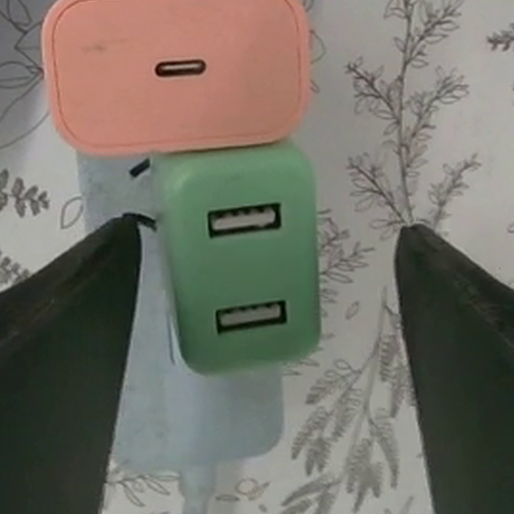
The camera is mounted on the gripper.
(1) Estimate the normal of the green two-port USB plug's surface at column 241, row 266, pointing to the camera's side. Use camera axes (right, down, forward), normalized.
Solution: (0.18, 0.38, -0.91)
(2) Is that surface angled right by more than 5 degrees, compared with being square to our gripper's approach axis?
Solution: Yes
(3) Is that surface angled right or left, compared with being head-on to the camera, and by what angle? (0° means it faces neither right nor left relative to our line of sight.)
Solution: Right by 10 degrees
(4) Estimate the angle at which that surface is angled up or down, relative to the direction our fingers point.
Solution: Up by 36 degrees
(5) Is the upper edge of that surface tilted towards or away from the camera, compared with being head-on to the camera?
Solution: Towards
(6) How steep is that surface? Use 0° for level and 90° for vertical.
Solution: 1 degree
